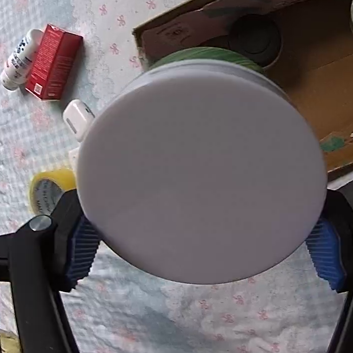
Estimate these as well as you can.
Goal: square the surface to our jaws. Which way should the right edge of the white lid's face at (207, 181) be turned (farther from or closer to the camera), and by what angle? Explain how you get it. Normal (right, down, forward): (-0.11, 0.49, -0.86)
Line between the fingertips: (1.00, 0.01, -0.08)
Result: turn it farther from the camera by 2°
